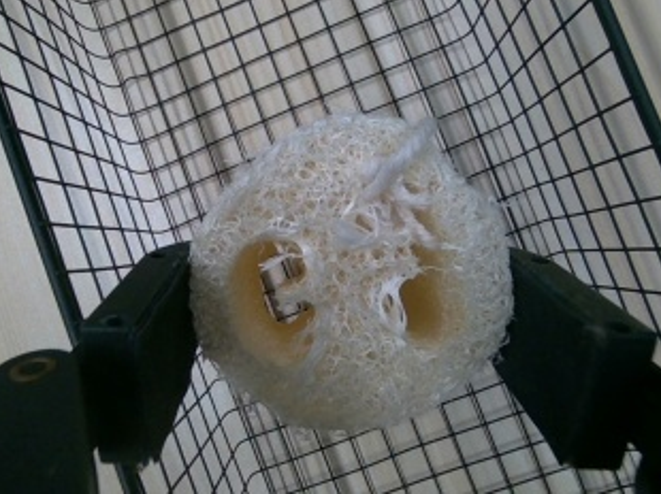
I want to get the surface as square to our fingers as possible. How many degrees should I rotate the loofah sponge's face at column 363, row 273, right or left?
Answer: Turn it right by 4 degrees
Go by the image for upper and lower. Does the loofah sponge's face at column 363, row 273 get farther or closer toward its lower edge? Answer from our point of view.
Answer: Farther
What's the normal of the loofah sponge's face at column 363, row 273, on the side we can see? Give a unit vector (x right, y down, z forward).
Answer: (0.01, 0.14, -0.99)
